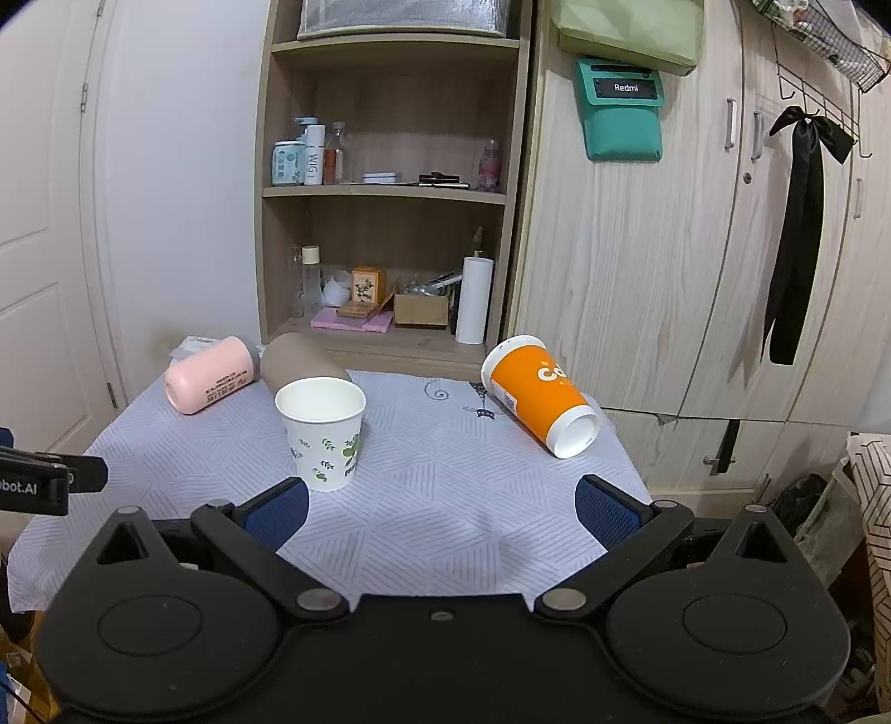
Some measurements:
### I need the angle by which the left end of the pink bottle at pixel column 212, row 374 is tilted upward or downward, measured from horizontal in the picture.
29° down

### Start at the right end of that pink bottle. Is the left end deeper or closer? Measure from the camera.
closer

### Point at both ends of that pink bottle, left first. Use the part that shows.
column 168, row 399 and column 257, row 351

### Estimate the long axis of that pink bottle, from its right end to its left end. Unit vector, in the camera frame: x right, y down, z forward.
(-0.53, 0.40, -0.75)

